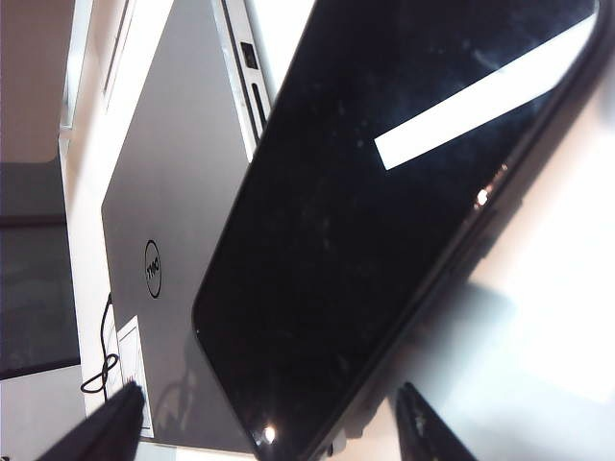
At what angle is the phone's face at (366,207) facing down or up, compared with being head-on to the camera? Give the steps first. Normal (right, down, forward): x=-0.74, y=-0.04, z=-0.67
Result: up by 6 degrees
